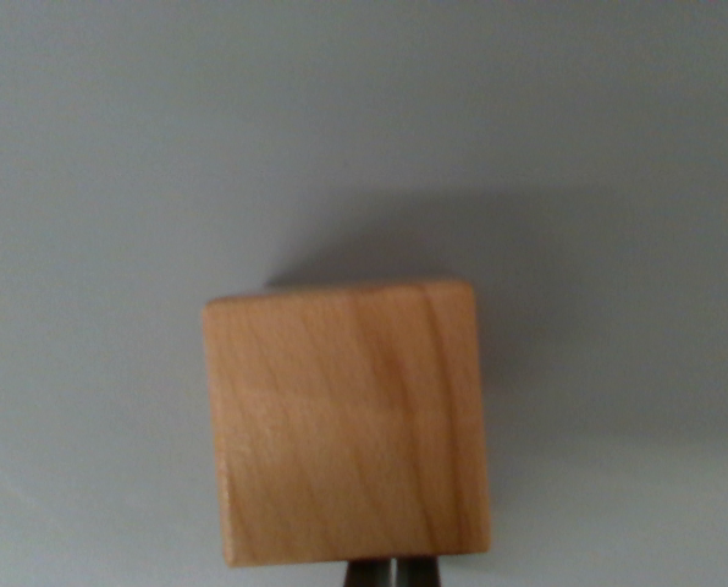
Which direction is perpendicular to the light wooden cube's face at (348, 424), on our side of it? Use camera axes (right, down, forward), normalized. x=-0.07, y=0.08, z=-0.99
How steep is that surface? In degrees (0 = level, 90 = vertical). 0 deg
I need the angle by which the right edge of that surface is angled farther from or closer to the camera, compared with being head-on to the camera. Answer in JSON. {"direction": "closer", "degrees": 5}
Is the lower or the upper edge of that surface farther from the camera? the lower edge
